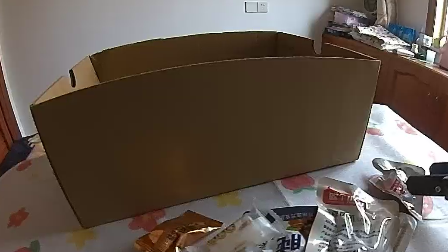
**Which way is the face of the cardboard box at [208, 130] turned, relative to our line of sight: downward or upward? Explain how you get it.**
Normal (right, down, forward): x=0.29, y=0.44, z=-0.85
Result: down

